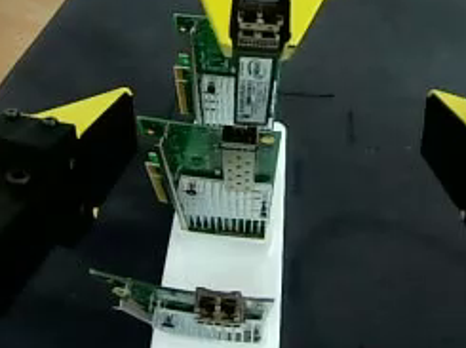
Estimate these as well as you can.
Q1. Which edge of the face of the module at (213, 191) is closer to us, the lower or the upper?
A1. Upper.

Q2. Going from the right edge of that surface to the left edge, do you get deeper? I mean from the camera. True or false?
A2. True.

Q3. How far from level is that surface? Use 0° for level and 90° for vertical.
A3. 87 deg.

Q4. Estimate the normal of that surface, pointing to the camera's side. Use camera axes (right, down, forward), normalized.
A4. (-0.09, 0.86, -0.51)

